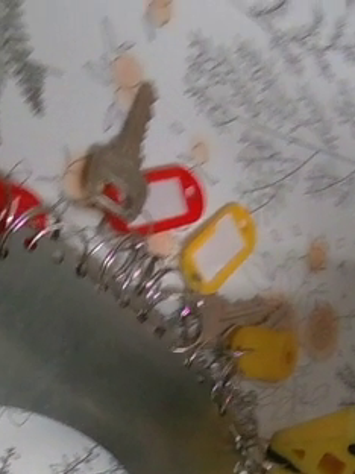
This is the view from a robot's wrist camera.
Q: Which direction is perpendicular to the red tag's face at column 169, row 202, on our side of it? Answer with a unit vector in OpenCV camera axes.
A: x=0.67, y=-0.09, z=-0.74
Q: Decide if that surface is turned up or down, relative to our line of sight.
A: Up
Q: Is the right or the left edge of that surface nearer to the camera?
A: The left edge
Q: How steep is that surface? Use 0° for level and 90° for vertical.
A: 2 deg
